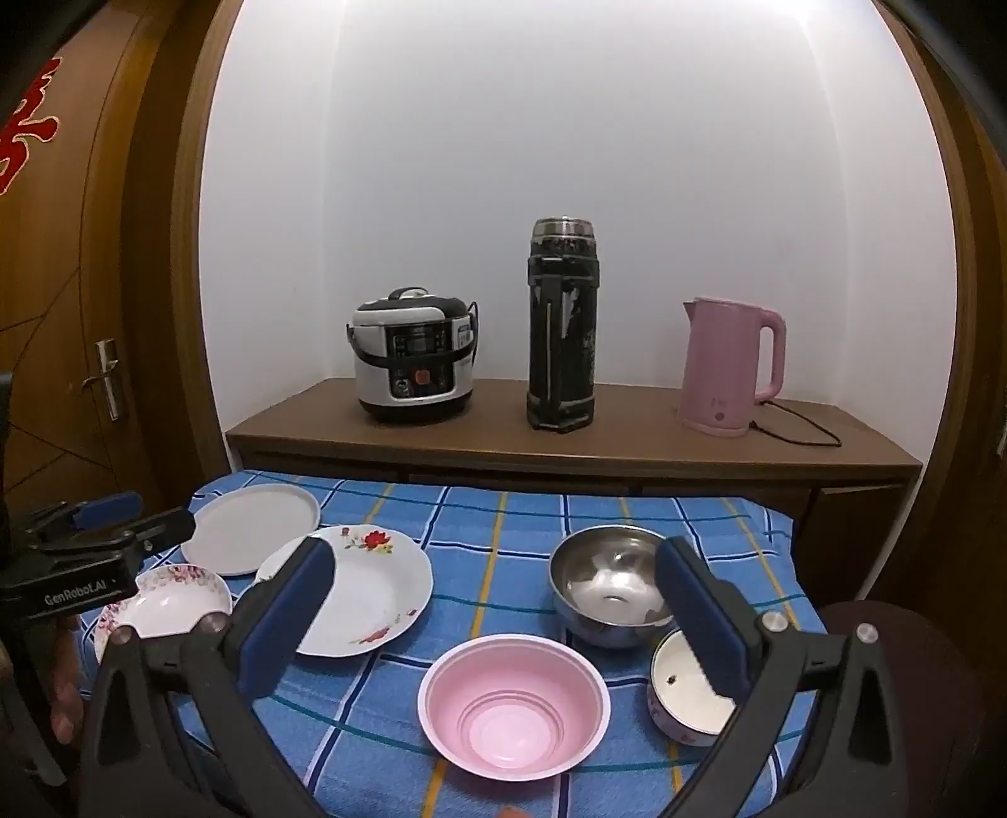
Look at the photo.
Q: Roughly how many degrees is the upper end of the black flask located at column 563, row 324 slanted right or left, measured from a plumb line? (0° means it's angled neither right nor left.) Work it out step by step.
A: Ends: upper column 560, row 216; lower column 562, row 432
Axis, lower to upper (right, down, forward): [-0.03, -0.95, -0.31]
Up: [0.01, -0.95, -0.31]
Result: 2 degrees left
